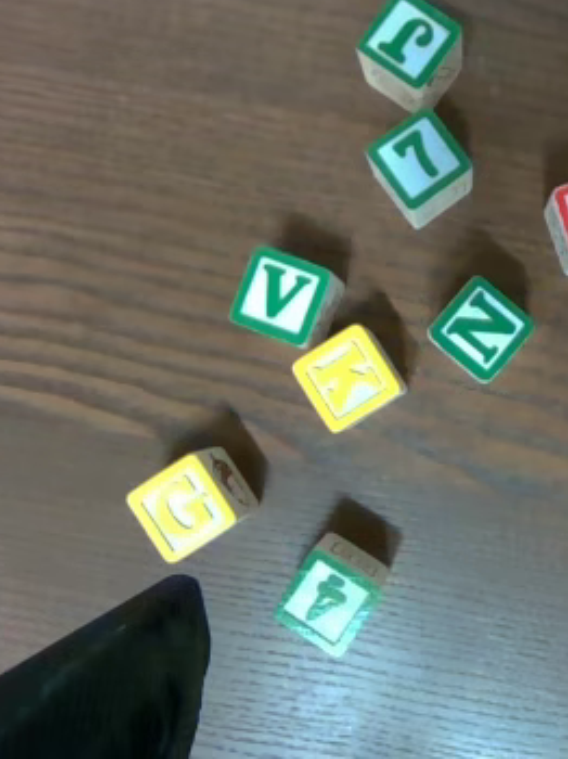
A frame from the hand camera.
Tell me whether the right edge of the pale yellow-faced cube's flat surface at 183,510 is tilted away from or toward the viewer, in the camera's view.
toward
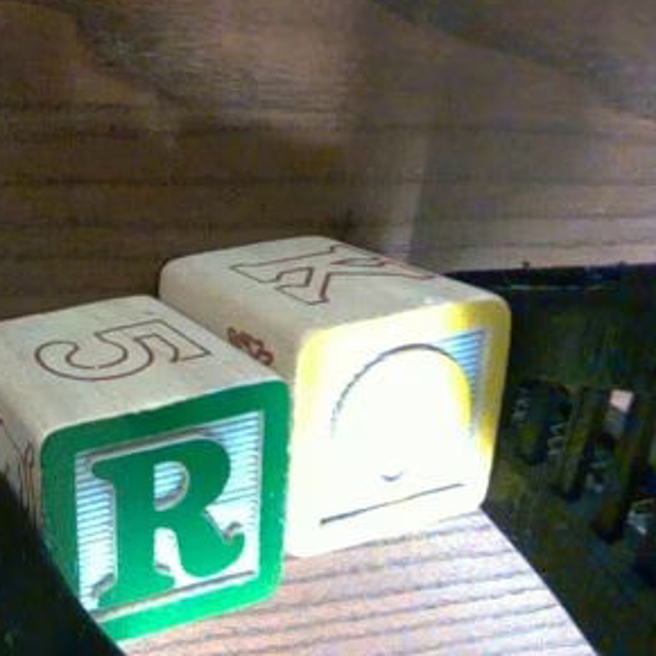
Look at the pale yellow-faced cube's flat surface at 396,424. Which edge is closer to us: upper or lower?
upper
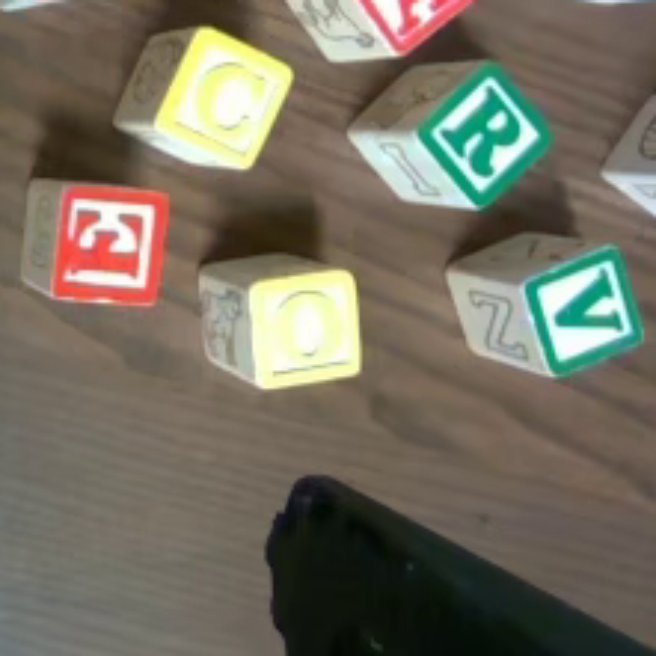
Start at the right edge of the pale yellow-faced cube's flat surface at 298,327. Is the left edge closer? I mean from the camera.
yes
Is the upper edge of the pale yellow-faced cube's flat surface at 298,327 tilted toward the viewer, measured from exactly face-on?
yes
